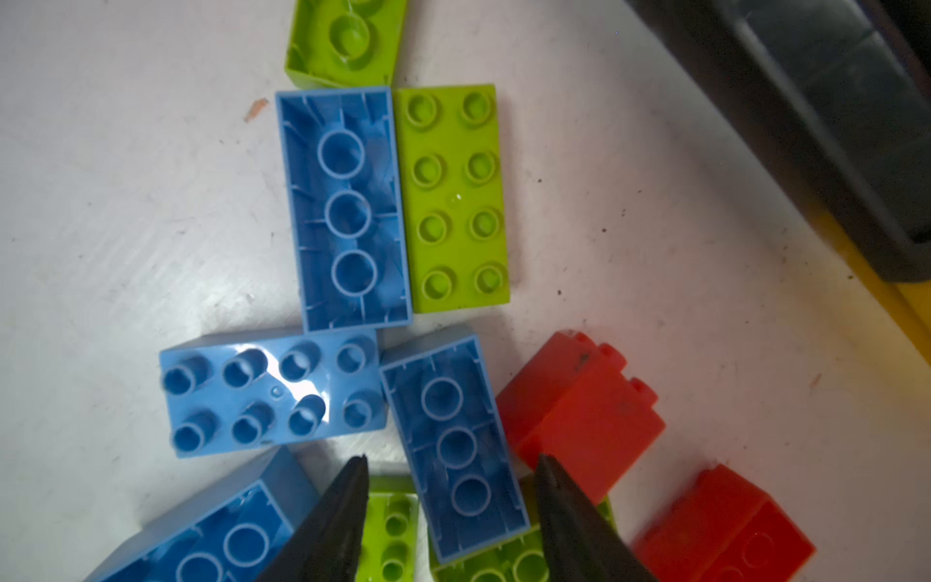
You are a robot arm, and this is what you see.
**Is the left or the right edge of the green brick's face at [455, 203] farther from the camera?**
the right edge

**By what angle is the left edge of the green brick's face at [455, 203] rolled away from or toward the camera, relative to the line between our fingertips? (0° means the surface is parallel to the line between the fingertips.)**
toward the camera by 7°

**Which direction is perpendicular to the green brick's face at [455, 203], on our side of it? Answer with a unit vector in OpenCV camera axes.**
(0.19, 0.08, -0.98)

